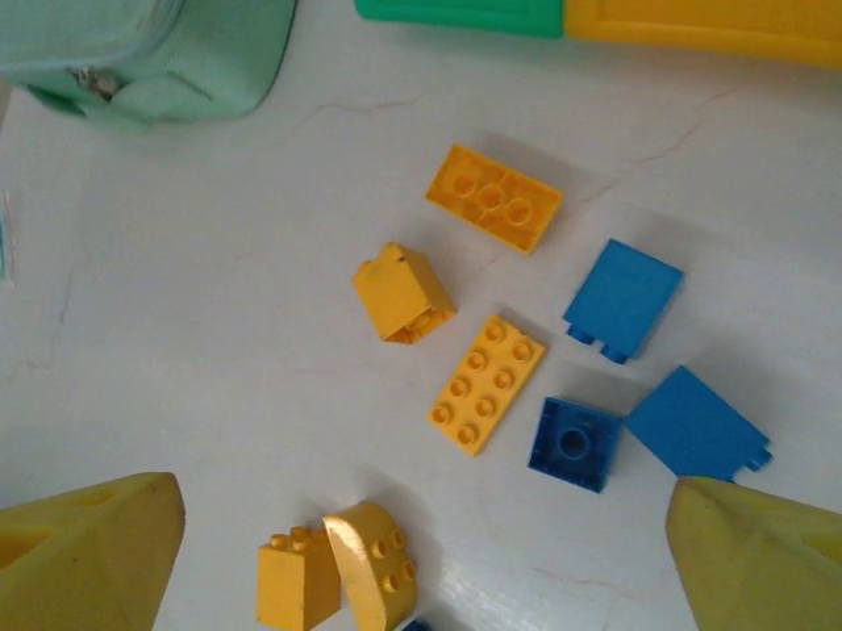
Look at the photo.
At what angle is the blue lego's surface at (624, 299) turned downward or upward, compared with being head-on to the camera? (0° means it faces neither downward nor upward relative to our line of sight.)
upward by 8 deg
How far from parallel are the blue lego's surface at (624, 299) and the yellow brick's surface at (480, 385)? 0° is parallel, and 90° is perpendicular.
1 deg
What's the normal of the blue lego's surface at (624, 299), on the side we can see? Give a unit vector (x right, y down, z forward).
x=-0.46, y=-0.11, z=-0.88
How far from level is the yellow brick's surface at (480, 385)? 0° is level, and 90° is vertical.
0 deg
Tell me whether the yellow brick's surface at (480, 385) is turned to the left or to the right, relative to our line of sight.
to the left
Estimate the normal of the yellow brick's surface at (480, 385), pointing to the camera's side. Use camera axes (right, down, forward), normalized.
x=-0.45, y=-0.11, z=-0.89
